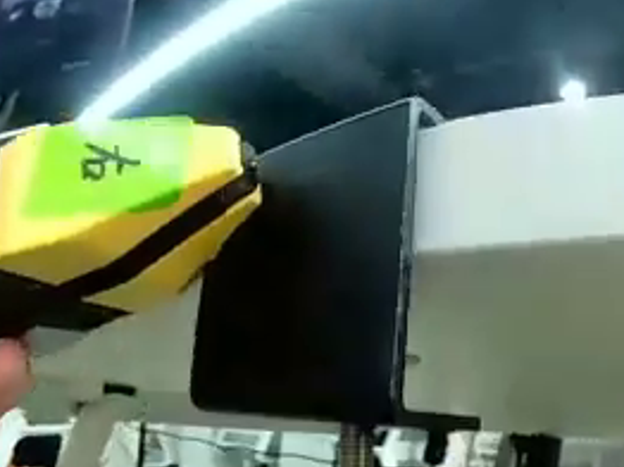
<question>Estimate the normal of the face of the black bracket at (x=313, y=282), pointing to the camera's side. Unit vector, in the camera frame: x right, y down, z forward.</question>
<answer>x=-0.64, y=-0.32, z=-0.69</answer>
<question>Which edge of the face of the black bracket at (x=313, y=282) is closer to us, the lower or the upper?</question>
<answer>the lower edge</answer>
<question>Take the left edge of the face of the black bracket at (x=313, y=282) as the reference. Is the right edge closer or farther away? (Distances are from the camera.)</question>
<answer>closer</answer>
